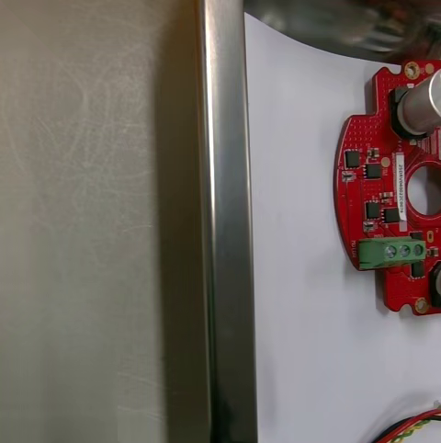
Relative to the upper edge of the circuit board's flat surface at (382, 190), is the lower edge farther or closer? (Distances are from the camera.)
Closer

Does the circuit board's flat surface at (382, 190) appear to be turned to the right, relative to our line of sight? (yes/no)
Yes

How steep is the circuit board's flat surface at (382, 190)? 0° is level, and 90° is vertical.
7°

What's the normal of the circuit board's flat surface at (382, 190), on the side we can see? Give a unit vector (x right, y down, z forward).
x=0.23, y=-0.14, z=-0.96

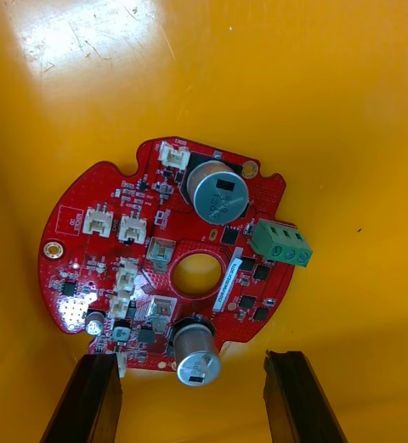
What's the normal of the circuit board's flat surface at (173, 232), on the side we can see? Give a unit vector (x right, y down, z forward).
x=0.20, y=0.40, z=-0.89

